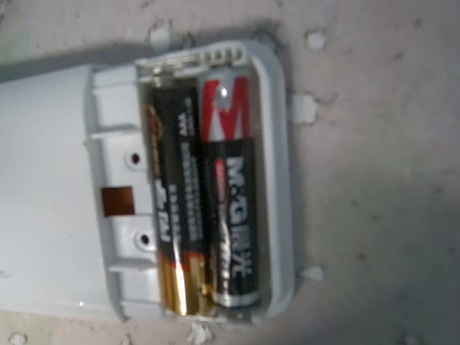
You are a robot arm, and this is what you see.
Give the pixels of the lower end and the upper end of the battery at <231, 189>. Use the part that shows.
<239, 308> and <222, 68>
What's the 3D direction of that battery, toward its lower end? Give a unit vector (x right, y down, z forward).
x=0.08, y=0.99, z=0.12
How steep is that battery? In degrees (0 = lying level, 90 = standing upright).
2 degrees
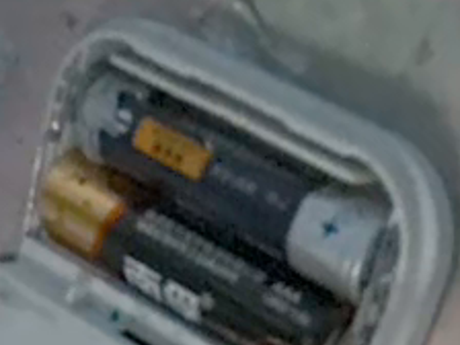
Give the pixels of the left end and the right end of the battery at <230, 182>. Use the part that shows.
<81, 101> and <375, 262>
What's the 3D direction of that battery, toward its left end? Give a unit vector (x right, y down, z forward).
x=-0.79, y=-0.39, z=0.48
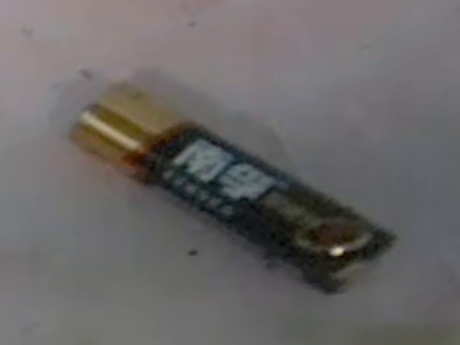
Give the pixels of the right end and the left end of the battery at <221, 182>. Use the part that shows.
<366, 267> and <89, 105>
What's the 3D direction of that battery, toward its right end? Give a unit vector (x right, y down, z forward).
x=0.76, y=0.61, z=-0.24
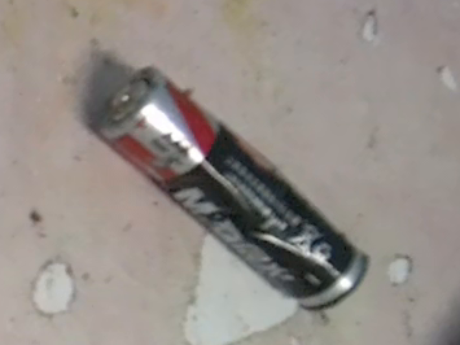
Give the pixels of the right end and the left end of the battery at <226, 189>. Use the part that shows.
<344, 297> and <118, 90>
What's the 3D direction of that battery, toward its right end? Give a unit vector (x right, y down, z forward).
x=0.61, y=0.61, z=0.50
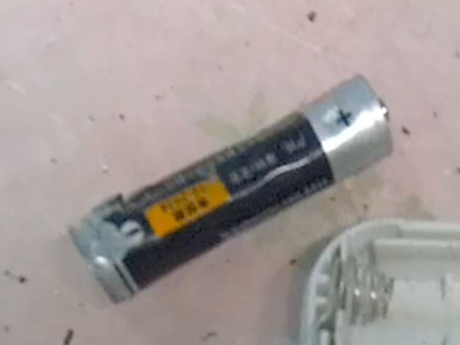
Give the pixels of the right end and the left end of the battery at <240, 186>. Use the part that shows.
<388, 111> and <86, 264>
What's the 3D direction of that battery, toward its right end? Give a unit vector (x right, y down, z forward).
x=0.89, y=-0.45, z=0.10
